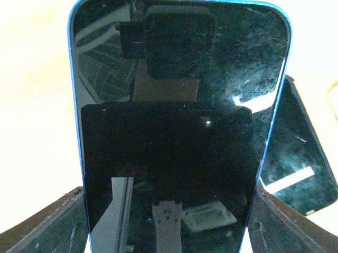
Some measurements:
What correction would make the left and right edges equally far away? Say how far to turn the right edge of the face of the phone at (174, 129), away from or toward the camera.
turn it toward the camera by 4°
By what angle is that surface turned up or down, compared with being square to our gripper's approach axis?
up by 9°
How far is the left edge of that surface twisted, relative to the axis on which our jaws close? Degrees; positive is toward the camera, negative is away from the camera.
3
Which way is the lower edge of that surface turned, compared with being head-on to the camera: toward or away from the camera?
away
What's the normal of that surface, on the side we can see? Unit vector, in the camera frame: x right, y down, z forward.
(0.05, 0.30, -0.95)
